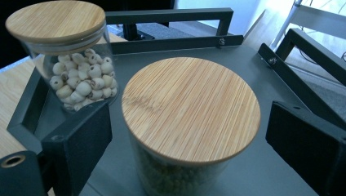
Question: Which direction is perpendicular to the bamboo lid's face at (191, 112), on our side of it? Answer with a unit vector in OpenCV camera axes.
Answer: x=0.06, y=-0.67, z=-0.74

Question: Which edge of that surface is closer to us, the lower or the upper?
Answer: the lower edge

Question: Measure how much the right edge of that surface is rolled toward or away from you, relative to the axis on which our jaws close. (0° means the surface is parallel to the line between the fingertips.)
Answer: 3° away from me

